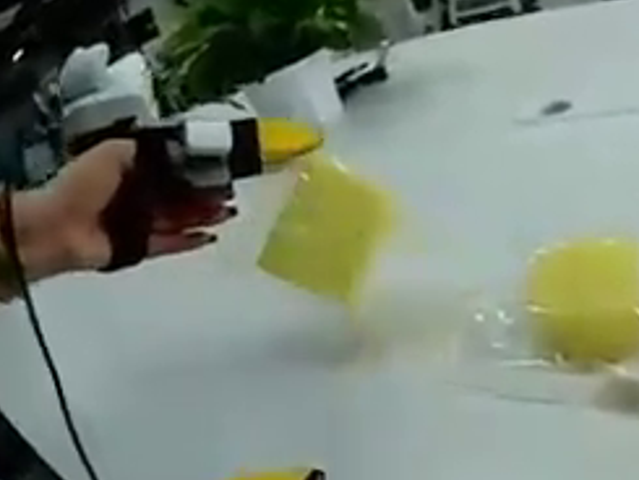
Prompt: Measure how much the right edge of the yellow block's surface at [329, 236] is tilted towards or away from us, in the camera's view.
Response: Towards by 8°

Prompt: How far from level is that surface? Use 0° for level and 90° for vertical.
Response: 55°

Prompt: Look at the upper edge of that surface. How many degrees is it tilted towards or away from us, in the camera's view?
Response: Away by 7°

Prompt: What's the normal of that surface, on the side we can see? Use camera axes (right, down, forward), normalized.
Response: [-0.16, -0.12, -0.98]

